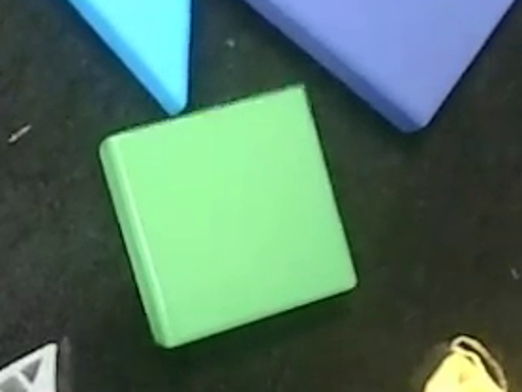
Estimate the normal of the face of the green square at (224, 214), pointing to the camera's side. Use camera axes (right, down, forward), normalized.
[0.32, -0.04, -0.95]
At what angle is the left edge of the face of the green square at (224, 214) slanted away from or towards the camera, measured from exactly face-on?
16° towards.
